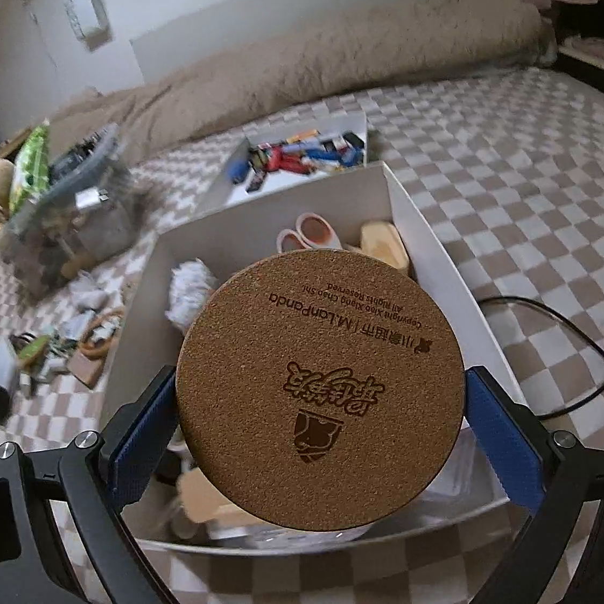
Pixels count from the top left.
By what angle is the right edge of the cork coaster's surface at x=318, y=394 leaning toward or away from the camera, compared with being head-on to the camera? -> 2 deg away from the camera
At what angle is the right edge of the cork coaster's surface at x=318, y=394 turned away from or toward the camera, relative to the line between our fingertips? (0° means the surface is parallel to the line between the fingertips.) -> 3 deg away from the camera
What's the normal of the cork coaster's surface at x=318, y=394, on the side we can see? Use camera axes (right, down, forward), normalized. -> [-0.01, -0.26, -0.96]
